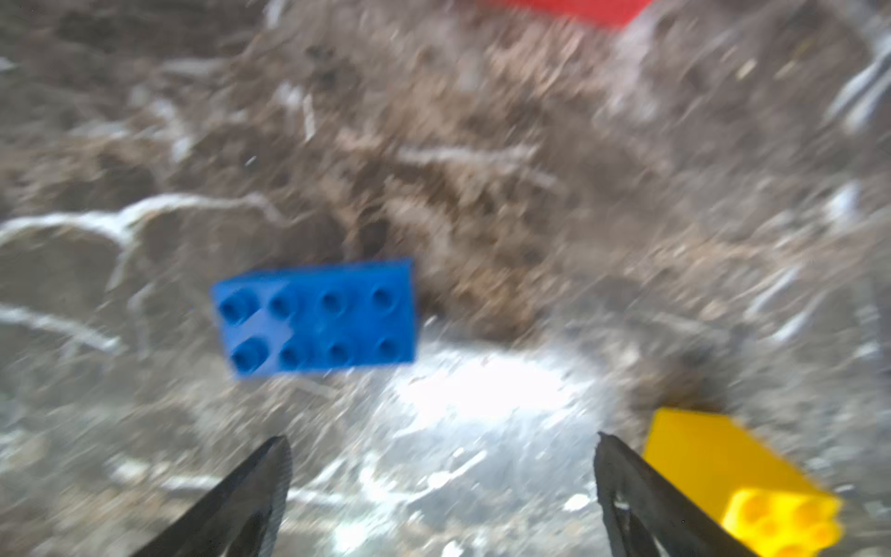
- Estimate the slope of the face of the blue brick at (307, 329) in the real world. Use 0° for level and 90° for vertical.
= 1°
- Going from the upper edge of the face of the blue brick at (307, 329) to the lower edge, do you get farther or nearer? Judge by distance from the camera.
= farther
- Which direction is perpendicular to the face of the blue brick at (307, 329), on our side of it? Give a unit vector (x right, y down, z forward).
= [0.02, 0.25, -0.97]
